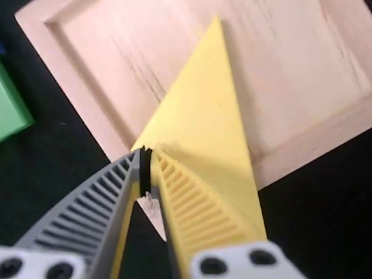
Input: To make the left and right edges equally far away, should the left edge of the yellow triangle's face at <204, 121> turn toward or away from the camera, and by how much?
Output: turn it toward the camera by 3 degrees
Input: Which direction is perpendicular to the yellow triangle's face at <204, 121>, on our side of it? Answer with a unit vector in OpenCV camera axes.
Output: (-0.11, 0.04, -0.99)
